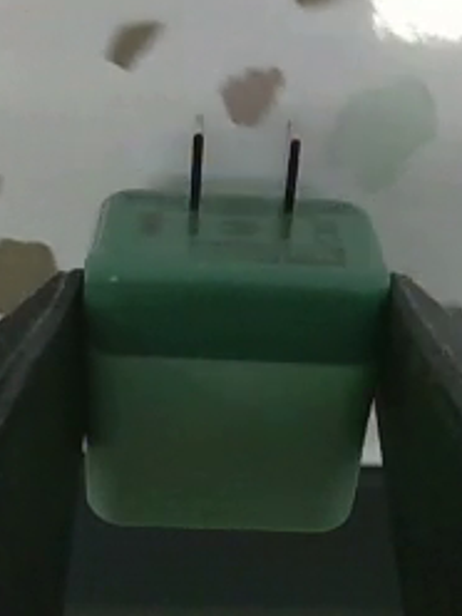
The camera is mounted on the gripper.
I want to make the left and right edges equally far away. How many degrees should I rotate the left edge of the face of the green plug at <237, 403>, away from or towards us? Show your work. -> Normal (right, down, forward): [0.02, 0.55, -0.83]
Result: turn it away from us by 2 degrees
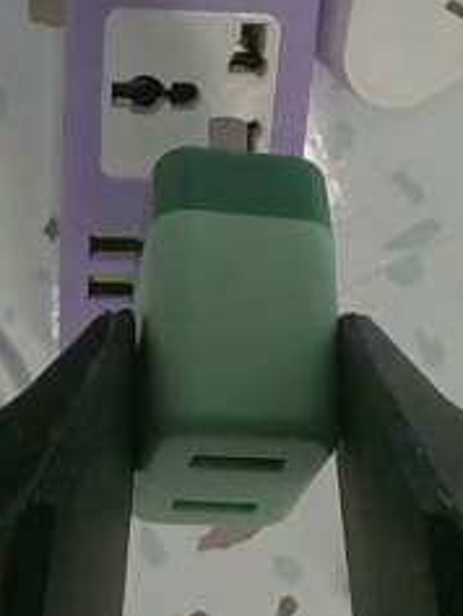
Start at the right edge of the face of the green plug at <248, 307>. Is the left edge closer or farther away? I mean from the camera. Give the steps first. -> Normal (right, down, forward): [0.16, -0.45, -0.88]
Result: closer
